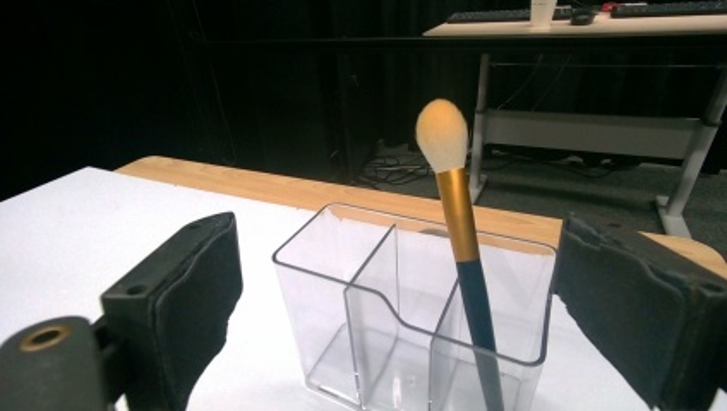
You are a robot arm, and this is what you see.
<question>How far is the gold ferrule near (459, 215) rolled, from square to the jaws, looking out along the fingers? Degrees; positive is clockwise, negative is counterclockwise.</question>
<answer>-13</answer>
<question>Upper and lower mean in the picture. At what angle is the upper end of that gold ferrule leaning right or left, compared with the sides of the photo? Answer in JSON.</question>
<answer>{"direction": "left", "degrees": 13}</answer>
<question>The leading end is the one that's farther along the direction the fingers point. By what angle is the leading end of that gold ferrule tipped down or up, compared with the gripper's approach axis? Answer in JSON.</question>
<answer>{"direction": "up", "degrees": 67}</answer>
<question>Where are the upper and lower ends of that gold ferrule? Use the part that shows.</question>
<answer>(449, 171) and (469, 260)</answer>
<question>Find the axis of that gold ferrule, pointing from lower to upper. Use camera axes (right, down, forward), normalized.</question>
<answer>[-0.20, -0.98, 0.10]</answer>
